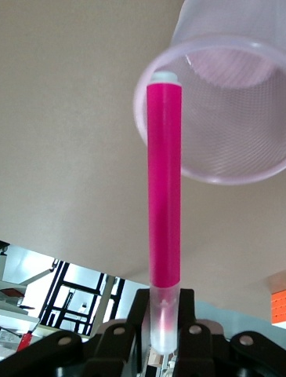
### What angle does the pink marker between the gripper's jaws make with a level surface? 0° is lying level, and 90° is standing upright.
35 degrees.

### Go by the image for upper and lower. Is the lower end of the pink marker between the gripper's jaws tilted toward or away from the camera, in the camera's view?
Away.

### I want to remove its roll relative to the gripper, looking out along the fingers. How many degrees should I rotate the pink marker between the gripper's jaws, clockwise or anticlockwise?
Turn it anticlockwise by 2 degrees.

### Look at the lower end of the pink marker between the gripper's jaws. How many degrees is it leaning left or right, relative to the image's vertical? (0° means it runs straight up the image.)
0 degrees.

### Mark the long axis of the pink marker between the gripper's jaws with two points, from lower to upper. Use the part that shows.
(163,354) and (164,71)

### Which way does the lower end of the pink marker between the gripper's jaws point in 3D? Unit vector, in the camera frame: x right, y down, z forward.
(0.02, 0.95, 0.32)

